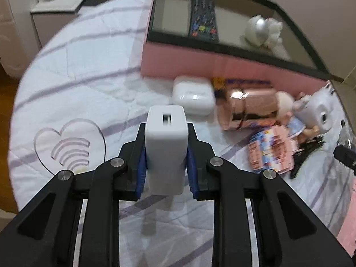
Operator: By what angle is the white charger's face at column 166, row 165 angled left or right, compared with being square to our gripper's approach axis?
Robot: 2° left.
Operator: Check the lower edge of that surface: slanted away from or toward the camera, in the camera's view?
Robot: Away from the camera.
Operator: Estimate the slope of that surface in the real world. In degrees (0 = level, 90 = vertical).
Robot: 63°.
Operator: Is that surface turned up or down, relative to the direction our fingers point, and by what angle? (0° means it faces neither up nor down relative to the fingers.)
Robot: 7° down.
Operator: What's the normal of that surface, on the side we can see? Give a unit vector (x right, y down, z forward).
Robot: x=0.04, y=0.63, z=-0.78
